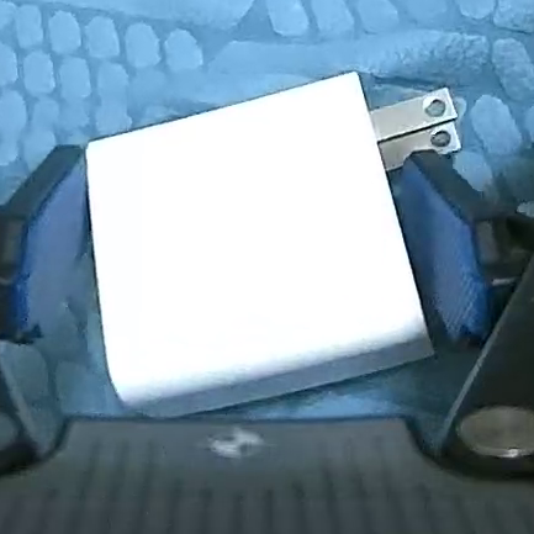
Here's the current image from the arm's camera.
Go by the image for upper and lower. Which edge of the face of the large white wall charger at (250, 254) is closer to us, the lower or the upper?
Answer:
Lower
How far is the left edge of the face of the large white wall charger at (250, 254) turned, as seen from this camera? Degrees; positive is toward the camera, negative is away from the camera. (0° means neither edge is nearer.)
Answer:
-12
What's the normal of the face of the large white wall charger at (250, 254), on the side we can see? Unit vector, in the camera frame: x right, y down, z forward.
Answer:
[-0.19, -0.23, -0.95]
